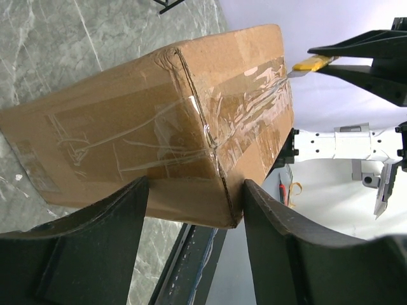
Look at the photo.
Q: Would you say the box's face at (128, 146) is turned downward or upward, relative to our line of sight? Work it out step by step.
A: Normal (right, down, forward): (-0.47, 0.47, -0.75)
Result: downward
